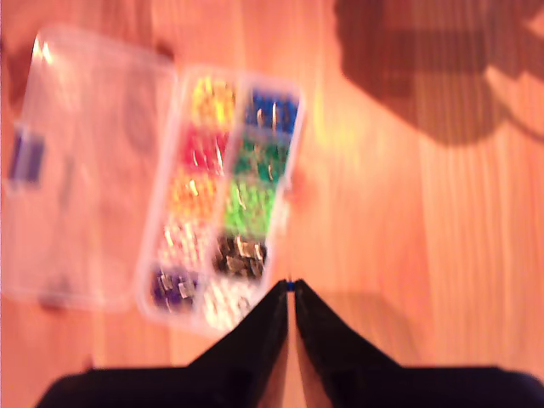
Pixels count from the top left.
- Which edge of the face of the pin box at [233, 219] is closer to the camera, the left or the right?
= the right edge
